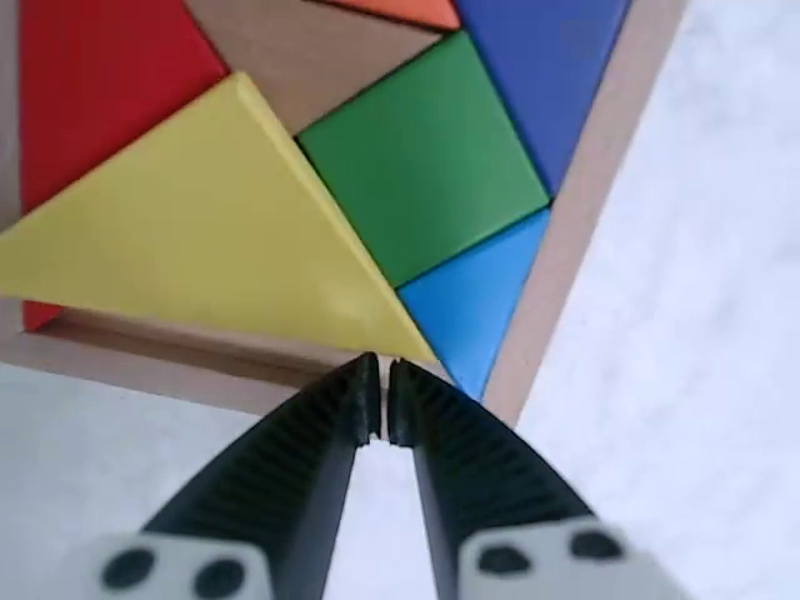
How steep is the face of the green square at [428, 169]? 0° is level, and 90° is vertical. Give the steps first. Normal (right, down, forward): x=-0.03, y=0.38, z=-0.92
Up: x=-0.01, y=0.37, z=-0.93
Result: 1°
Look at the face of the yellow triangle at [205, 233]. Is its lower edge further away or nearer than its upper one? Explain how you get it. Normal (right, down, forward): x=-0.03, y=0.47, z=-0.88
Result: further away
